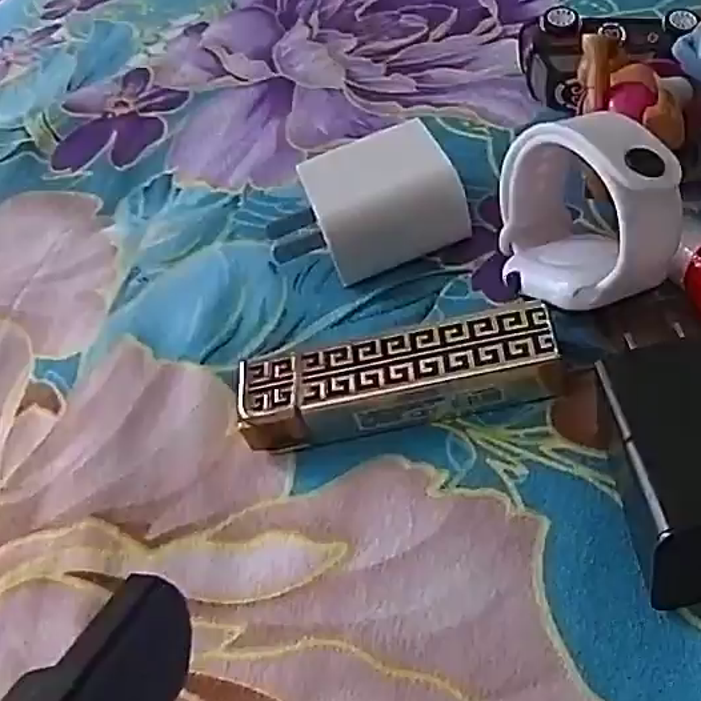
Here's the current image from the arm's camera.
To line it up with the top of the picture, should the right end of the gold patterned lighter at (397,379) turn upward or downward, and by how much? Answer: Turn it down by 13°
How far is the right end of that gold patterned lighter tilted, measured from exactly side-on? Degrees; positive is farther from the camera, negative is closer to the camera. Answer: -6
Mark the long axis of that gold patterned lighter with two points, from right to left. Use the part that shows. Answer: (558,341) and (236,417)
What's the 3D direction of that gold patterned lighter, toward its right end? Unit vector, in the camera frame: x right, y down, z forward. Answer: (0.96, -0.23, -0.15)
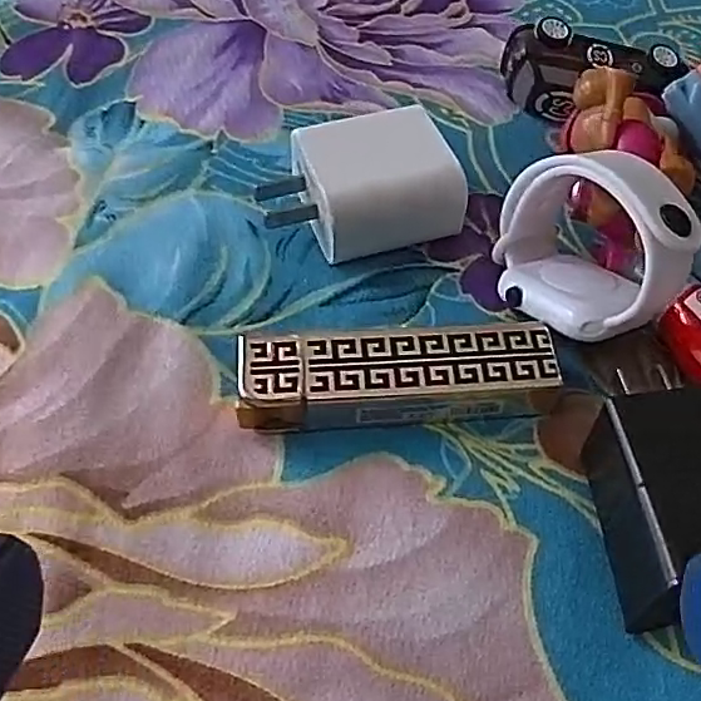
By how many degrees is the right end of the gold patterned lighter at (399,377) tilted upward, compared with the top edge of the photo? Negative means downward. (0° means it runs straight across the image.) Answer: 3
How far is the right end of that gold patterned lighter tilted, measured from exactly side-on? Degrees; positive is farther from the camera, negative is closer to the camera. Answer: 7
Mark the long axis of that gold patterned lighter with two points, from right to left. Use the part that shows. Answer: (561,368) and (236,385)
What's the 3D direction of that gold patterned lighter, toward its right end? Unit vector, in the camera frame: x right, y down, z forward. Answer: (1.00, -0.05, 0.06)
